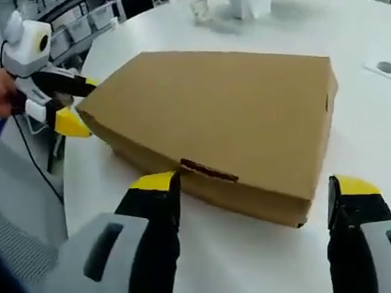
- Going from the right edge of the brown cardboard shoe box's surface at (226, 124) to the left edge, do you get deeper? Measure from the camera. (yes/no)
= Yes
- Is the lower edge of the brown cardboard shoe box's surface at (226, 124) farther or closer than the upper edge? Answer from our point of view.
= Closer
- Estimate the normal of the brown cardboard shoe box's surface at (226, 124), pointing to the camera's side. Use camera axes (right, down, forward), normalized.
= [-0.33, -0.61, -0.72]
